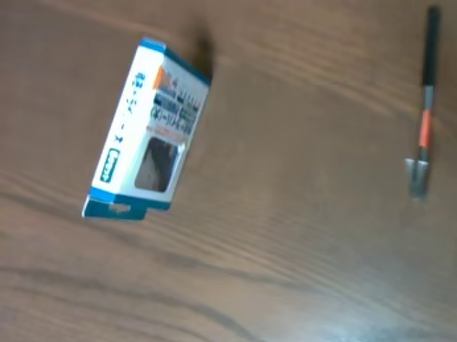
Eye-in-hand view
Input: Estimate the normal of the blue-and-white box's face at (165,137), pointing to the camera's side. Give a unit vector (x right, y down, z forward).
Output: (0.85, 0.28, -0.44)
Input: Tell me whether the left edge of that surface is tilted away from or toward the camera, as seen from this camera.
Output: Toward.
